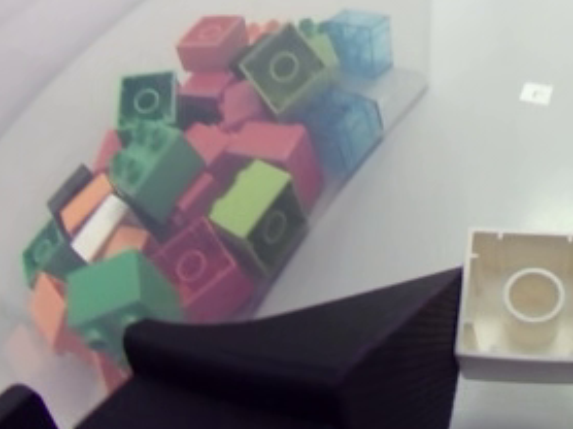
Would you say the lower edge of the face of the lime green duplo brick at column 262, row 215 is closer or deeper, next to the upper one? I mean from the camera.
Deeper
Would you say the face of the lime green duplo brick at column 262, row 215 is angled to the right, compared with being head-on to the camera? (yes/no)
Yes
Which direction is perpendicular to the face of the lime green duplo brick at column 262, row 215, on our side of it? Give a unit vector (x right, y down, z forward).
(0.76, 0.36, -0.54)
